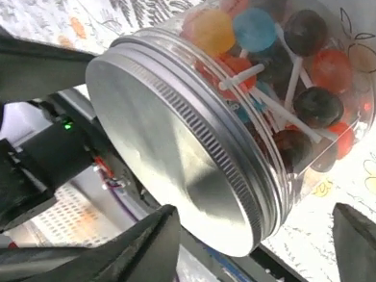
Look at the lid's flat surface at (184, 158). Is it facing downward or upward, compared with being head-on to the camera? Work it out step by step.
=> Normal (right, down, forward): (-0.73, 0.56, -0.39)
Result: Down
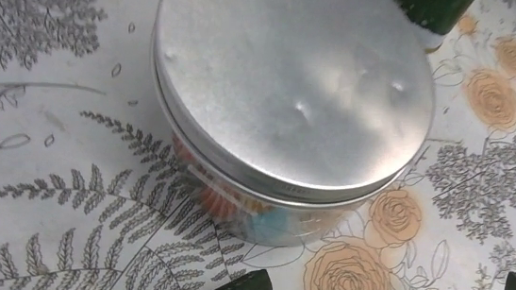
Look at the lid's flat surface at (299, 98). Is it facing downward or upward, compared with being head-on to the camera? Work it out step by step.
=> Normal (right, down, forward): (0.10, -0.42, -0.90)
Result: Up
